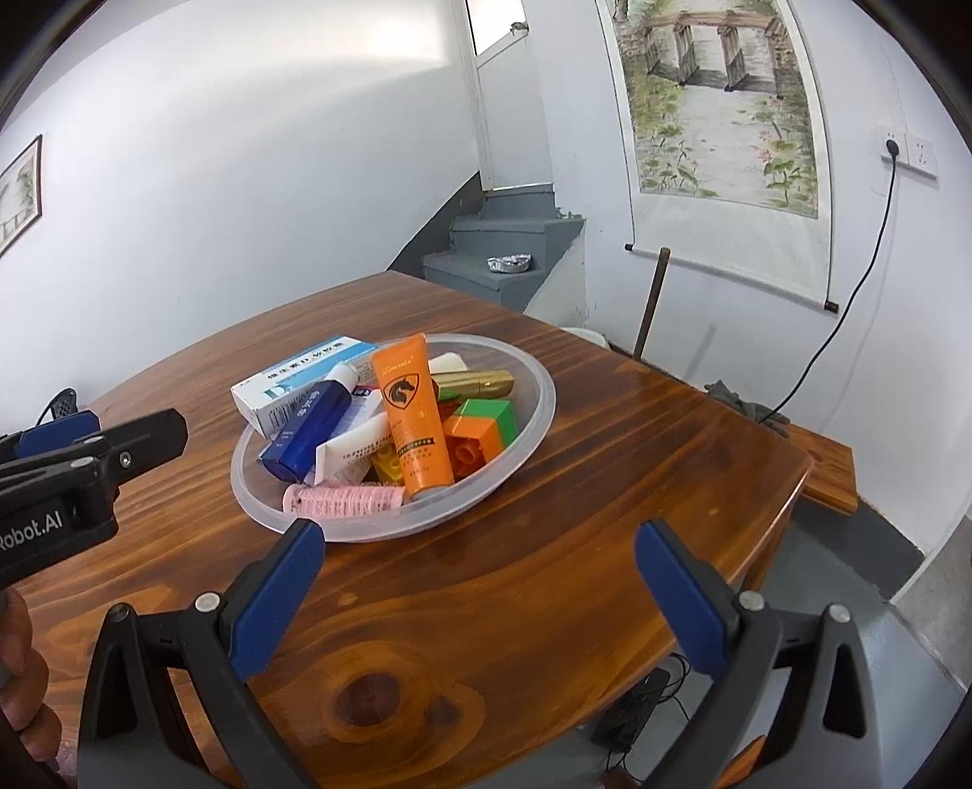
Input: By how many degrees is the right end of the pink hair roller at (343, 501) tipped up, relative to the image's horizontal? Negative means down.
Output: 3
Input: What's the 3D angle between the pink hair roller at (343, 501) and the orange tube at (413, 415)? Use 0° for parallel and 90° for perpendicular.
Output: 79°
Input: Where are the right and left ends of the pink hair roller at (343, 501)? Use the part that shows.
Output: (405, 497) and (282, 503)
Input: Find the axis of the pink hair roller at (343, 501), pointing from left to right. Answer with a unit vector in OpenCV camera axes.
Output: [0.99, -0.11, 0.00]
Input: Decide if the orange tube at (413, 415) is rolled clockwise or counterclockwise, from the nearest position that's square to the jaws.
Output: Counterclockwise
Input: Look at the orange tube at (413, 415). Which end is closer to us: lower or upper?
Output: Lower
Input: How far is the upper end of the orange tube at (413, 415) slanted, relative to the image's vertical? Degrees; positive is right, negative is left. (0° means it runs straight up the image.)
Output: -13
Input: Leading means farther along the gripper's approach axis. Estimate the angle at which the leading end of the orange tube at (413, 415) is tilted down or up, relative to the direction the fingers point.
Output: Up by 44°
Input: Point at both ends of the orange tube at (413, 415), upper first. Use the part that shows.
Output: (396, 337) and (432, 493)
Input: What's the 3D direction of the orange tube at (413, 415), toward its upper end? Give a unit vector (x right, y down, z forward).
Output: [-0.29, -0.79, 0.53]
